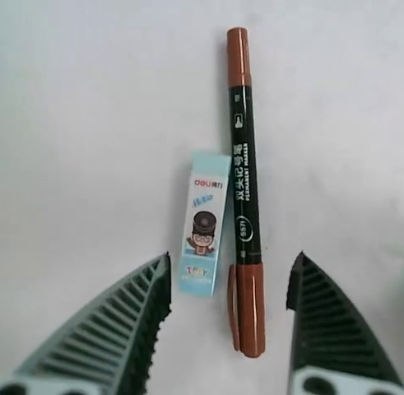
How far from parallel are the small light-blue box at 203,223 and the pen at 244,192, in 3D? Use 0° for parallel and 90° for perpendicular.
11°
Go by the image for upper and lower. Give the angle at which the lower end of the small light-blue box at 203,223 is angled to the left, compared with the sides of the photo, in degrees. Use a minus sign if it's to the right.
8
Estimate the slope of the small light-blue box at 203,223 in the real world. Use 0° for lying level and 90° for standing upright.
1°
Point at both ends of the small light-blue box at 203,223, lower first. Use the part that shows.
193,294 and 214,154
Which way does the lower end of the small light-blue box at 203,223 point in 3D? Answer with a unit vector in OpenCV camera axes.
x=-0.14, y=0.99, z=0.02
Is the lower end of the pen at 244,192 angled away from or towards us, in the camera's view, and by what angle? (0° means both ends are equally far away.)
1° towards
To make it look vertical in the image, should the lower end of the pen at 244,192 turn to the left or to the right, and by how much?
Turn it 2° left
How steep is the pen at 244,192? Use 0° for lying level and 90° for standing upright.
0°
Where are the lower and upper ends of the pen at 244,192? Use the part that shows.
250,356 and 238,27
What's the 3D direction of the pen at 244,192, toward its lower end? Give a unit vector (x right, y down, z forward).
x=0.04, y=1.00, z=-0.01
